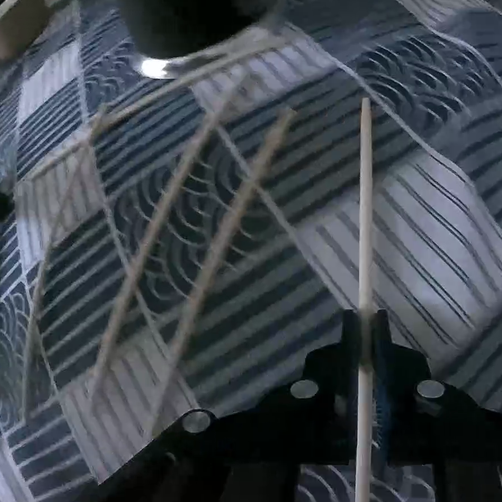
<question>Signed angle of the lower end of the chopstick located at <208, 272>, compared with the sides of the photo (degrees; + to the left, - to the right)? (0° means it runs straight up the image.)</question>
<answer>23</answer>
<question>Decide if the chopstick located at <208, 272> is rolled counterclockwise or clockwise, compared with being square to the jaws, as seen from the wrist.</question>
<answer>CW</answer>
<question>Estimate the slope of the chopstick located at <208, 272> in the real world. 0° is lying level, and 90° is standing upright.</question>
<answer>0 deg</answer>
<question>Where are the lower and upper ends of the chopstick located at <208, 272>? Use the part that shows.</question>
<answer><147, 442> and <291, 109></answer>
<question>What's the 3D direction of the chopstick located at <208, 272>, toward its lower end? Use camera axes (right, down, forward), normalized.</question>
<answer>[-0.41, 0.89, -0.19]</answer>
